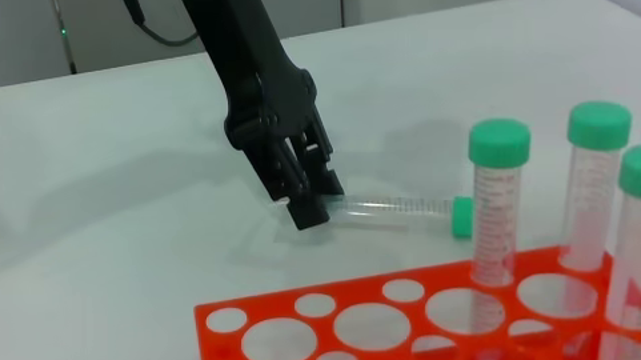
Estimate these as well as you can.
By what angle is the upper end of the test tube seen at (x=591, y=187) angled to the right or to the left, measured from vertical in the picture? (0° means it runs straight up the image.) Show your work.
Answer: Ends: upper (x=604, y=102); lower (x=579, y=271)
Result: 8 deg to the right.
